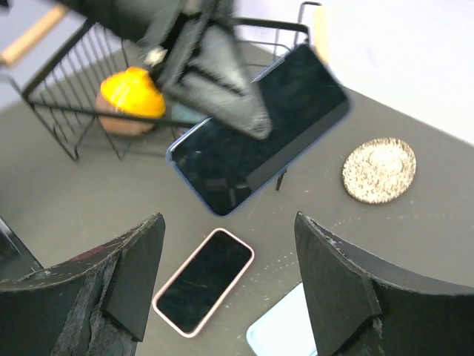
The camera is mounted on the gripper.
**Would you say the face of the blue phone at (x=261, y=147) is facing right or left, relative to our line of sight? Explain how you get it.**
Normal (right, down, forward): x=0.11, y=0.06, z=-0.99
Result: Right

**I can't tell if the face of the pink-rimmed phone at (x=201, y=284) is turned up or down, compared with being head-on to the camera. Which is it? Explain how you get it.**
Normal (right, down, forward): x=0.01, y=-0.60, z=-0.80
Result: Up

